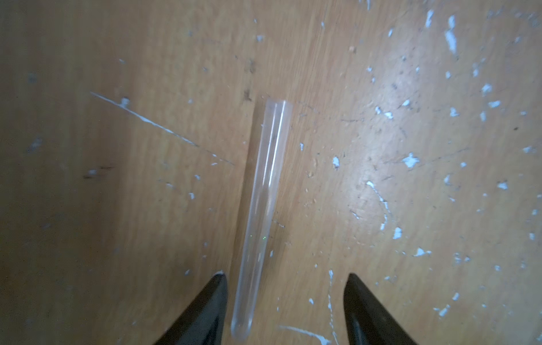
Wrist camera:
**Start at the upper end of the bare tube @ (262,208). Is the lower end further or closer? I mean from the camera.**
further

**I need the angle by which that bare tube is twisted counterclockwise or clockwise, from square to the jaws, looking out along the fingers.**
12° clockwise

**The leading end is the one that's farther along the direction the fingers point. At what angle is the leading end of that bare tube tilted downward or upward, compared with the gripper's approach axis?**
72° upward

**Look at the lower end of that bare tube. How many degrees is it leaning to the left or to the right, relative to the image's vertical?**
10° to the left

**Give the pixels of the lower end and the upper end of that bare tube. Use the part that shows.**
(239,340) and (280,100)

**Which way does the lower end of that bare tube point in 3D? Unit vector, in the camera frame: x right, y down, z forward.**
(-0.18, 0.97, 0.15)

